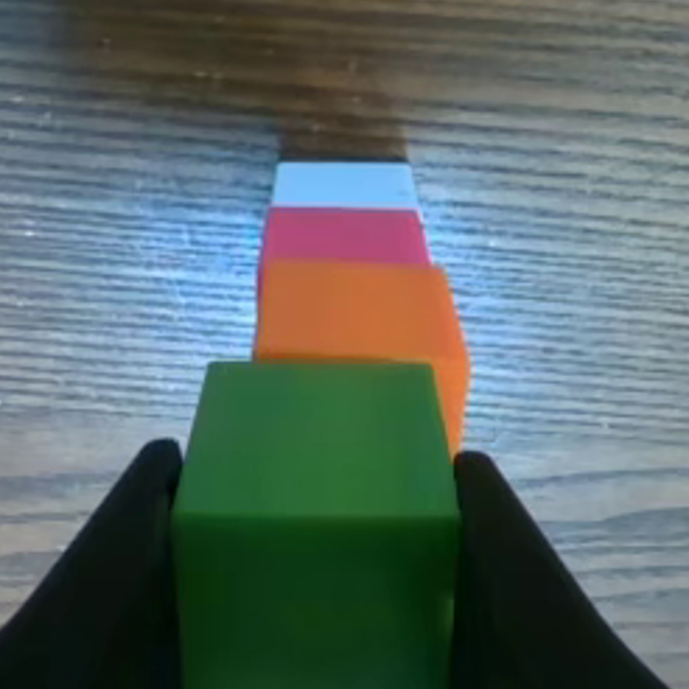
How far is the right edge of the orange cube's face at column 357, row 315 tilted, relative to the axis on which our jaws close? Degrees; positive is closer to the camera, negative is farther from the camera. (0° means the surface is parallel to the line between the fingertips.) 1
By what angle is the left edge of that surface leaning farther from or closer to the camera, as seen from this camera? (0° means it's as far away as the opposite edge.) closer by 3 deg
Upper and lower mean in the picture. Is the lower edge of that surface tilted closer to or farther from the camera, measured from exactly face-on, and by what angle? closer by 55 deg
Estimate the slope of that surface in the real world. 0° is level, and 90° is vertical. 81 deg
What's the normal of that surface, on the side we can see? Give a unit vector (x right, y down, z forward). (0.02, -0.80, -0.60)
